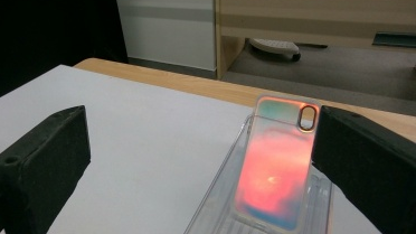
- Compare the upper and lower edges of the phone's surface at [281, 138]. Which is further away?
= The upper edge.
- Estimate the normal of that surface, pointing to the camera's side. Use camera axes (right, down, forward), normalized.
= [-0.23, -0.30, -0.93]
